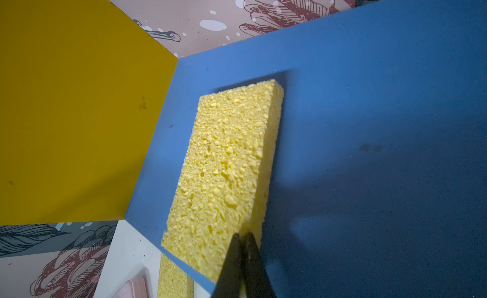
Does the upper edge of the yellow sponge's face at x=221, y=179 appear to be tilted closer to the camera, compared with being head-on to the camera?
No

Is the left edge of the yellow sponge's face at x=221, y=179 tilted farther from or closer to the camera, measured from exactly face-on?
Farther

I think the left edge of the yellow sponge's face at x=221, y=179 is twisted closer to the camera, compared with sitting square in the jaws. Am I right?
No

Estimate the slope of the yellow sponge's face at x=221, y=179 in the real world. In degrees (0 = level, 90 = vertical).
1°

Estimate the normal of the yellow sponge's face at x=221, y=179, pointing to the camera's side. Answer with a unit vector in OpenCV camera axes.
x=-0.52, y=-0.29, z=-0.80

